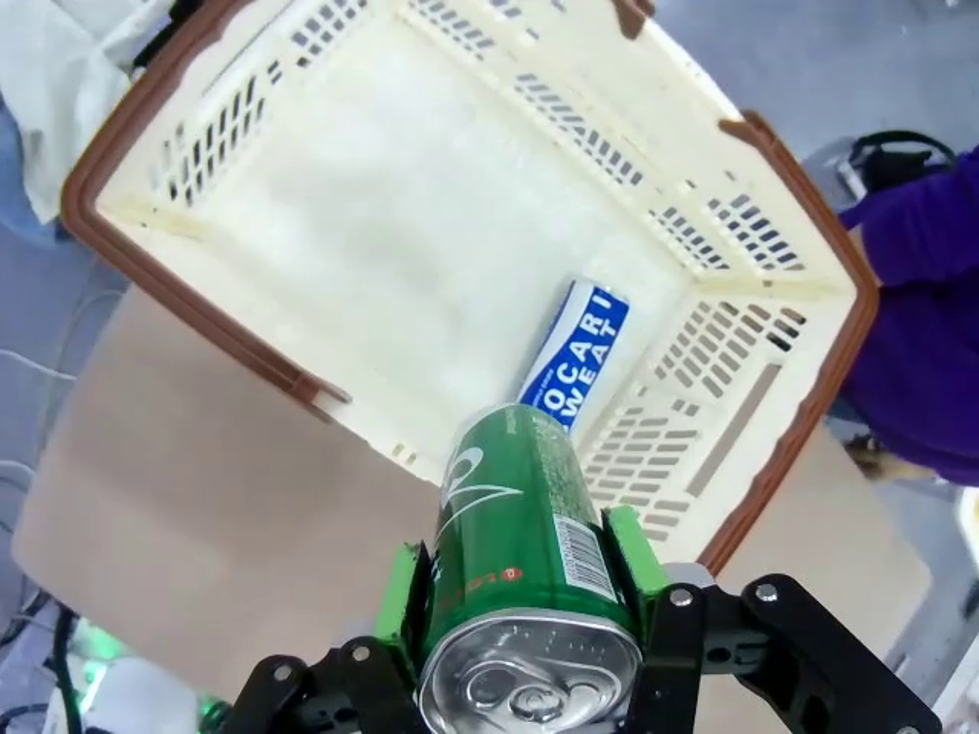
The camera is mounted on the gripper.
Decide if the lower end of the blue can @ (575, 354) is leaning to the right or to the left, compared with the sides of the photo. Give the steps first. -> Ends: lower (541, 417); upper (608, 290)
Result: To the left.
